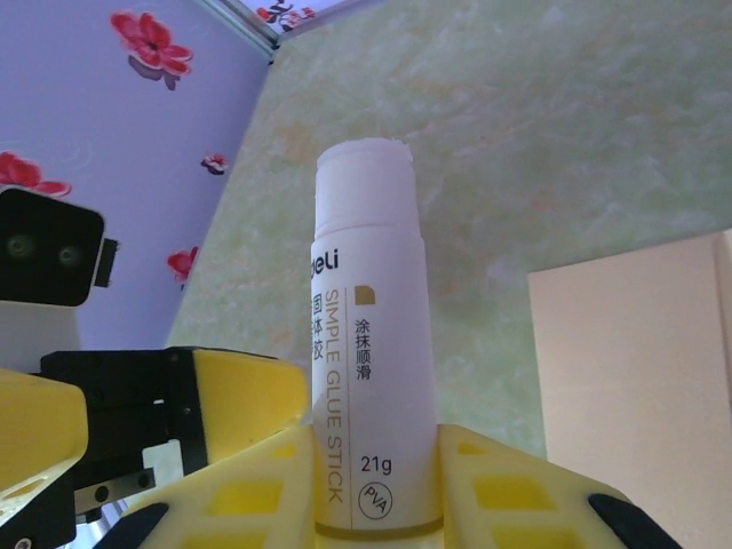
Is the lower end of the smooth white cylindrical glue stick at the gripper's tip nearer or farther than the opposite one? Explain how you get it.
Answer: Ends: lower (374, 536); upper (364, 139)
Axis, upper to lower (right, down, forward): (0.02, 0.95, -0.30)
Result: nearer
